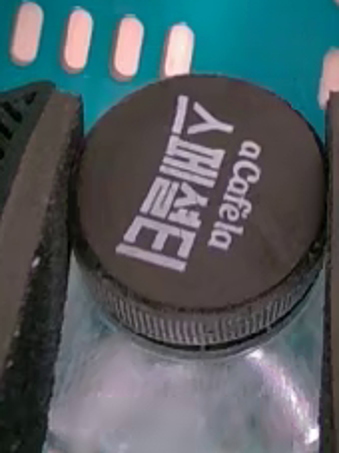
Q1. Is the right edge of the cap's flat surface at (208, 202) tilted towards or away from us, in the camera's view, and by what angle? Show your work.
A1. Normal (right, down, forward): [-0.11, -0.38, -0.92]
Result: Towards by 4 degrees

